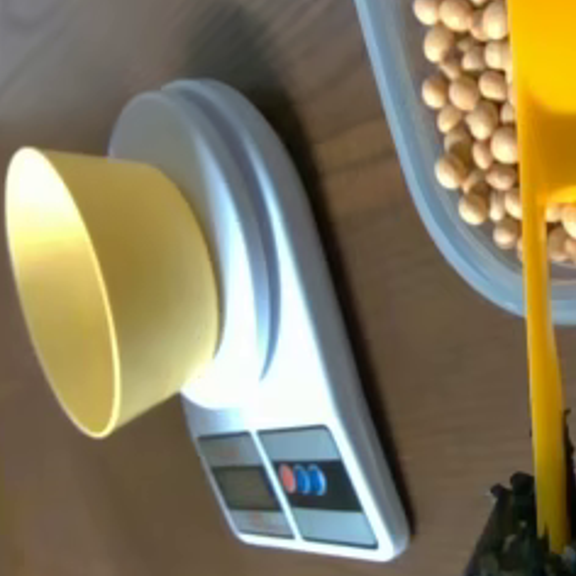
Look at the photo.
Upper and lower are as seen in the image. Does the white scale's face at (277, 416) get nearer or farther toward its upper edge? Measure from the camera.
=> nearer
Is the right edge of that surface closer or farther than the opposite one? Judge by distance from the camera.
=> closer
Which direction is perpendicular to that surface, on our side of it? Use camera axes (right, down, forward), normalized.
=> x=-0.82, y=0.32, z=-0.47
